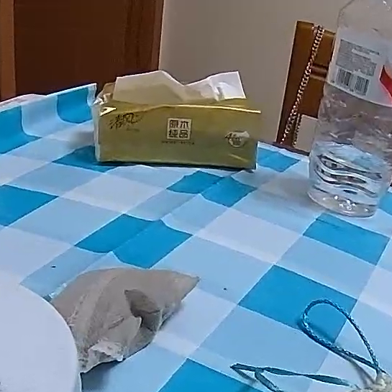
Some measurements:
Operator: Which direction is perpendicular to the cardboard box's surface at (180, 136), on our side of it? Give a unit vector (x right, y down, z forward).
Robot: x=0.13, y=0.28, z=-0.95
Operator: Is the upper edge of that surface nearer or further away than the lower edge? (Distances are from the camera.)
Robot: Nearer
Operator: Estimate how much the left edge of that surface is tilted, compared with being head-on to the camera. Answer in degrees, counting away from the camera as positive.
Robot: -6
